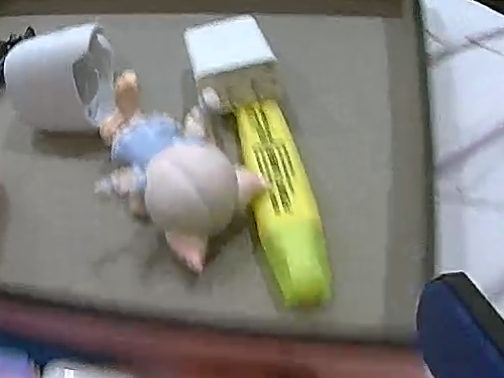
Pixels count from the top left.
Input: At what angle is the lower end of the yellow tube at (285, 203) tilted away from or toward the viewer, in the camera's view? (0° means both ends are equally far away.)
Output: 36 degrees toward the viewer.
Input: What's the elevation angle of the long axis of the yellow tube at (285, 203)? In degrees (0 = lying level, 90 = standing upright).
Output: 3 degrees.
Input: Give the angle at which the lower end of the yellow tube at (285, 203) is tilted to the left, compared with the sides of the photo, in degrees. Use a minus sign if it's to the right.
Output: -14
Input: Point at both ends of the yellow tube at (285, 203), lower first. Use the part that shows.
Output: (310, 307) and (258, 100)
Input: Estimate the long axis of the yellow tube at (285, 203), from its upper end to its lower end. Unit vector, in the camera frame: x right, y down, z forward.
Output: [0.17, 0.78, -0.60]
